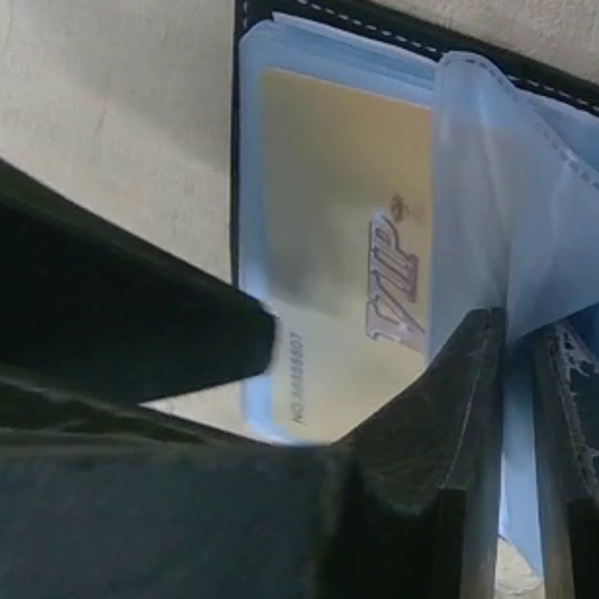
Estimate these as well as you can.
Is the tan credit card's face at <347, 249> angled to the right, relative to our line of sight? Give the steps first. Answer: Normal (right, down, forward): x=-0.63, y=0.47, z=-0.62
Result: No.
